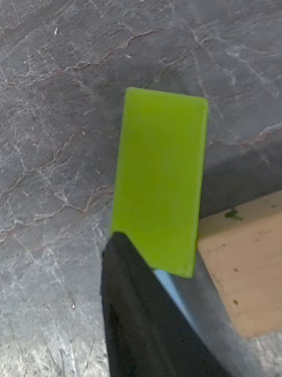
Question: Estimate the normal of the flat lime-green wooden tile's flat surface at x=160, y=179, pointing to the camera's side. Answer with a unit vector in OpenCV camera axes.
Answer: (-0.03, 0.10, -0.99)

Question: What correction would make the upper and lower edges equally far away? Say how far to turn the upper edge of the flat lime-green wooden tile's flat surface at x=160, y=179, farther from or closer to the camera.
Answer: turn it farther from the camera by 5°

